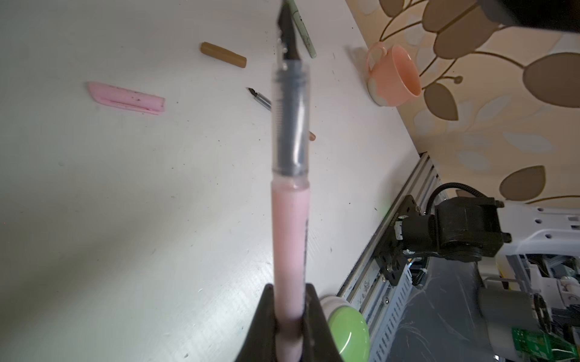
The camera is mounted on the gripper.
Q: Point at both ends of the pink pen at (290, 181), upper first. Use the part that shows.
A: (290, 1) and (291, 361)
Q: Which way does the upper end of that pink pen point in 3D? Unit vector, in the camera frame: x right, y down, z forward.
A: [0.00, -0.96, -0.28]
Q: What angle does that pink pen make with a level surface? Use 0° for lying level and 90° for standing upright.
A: 27 degrees
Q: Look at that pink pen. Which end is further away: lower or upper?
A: lower
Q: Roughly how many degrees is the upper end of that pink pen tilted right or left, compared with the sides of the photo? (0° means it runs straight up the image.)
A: 0 degrees
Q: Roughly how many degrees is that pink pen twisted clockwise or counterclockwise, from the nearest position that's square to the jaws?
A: 0 degrees
